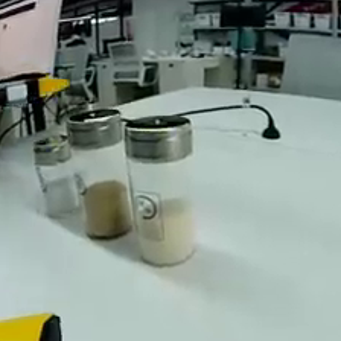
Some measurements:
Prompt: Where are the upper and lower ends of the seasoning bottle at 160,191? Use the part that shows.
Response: 155,117 and 168,264

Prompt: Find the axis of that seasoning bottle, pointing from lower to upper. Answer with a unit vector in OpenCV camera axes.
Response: x=-0.06, y=-0.94, z=-0.35

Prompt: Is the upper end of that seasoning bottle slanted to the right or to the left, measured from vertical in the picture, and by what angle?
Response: 5 deg left.

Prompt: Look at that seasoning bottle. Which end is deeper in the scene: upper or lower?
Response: Lower.

